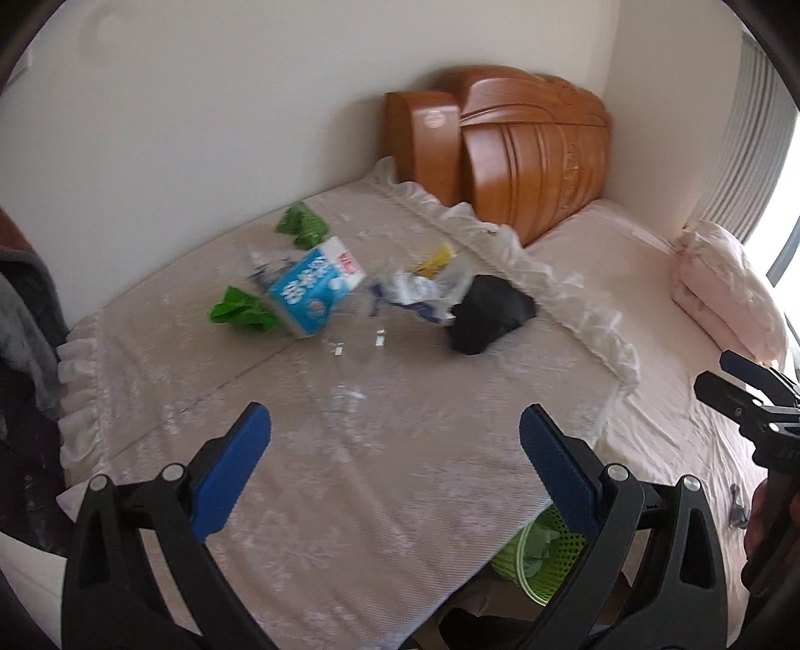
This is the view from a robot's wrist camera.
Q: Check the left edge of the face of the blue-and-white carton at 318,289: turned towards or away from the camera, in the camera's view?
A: Towards the camera.
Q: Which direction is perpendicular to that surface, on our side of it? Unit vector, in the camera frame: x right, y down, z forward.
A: x=0.71, y=-0.09, z=-0.70
